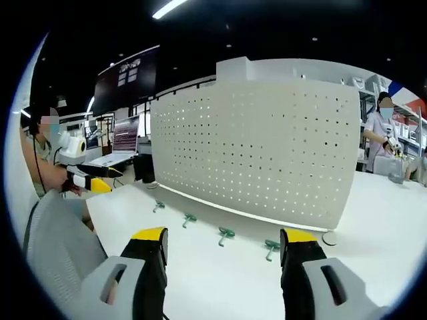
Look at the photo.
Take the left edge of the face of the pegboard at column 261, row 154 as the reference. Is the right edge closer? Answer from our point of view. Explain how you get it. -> Normal (right, down, forward): (-0.55, 0.21, -0.81)
Result: yes
